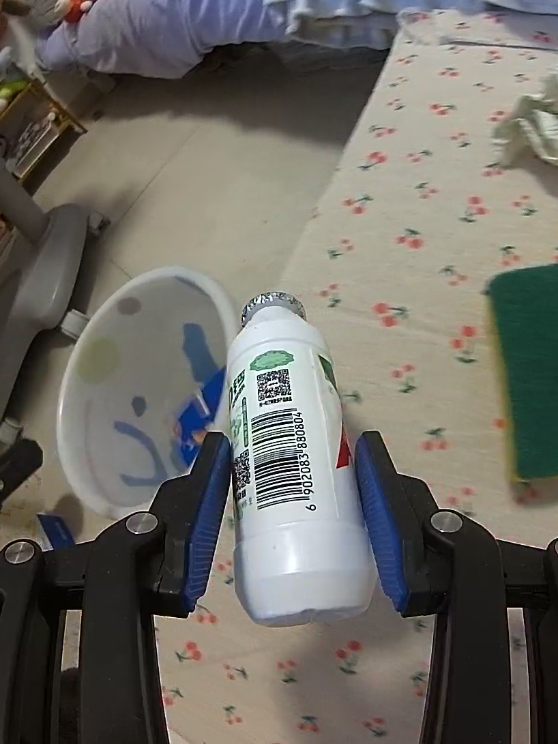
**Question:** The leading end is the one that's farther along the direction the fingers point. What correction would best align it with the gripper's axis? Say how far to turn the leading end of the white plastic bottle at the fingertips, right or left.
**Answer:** Turn it right by 8 degrees

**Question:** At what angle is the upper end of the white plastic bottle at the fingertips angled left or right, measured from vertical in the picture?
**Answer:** Left by 7 degrees

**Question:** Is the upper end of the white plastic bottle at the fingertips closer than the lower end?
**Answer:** Nope

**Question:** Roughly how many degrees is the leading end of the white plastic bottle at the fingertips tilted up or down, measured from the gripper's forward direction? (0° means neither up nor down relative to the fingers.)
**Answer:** Up by 37 degrees

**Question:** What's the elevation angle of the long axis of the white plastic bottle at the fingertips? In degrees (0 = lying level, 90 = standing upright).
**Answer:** 11 degrees

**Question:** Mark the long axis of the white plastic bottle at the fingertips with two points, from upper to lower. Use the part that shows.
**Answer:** (271, 292) and (312, 623)

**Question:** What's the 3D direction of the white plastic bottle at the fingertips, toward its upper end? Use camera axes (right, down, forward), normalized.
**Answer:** x=-0.09, y=-0.83, z=0.55

